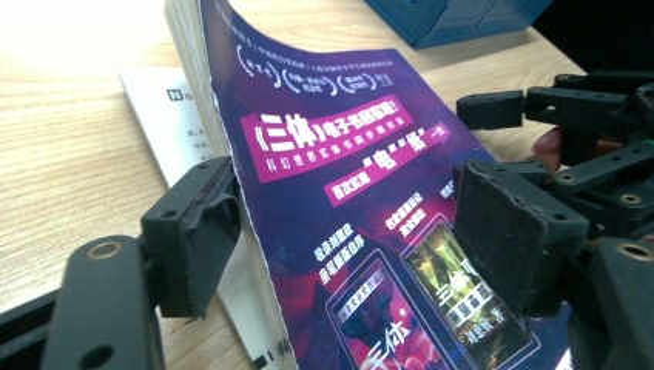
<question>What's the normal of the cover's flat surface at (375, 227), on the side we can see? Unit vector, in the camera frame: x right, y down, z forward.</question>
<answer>(0.39, -0.53, -0.75)</answer>
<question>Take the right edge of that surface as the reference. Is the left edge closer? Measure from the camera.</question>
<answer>Yep</answer>
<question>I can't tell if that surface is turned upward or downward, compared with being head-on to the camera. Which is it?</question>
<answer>Up</answer>
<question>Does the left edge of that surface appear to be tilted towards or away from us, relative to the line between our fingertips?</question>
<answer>Towards</answer>
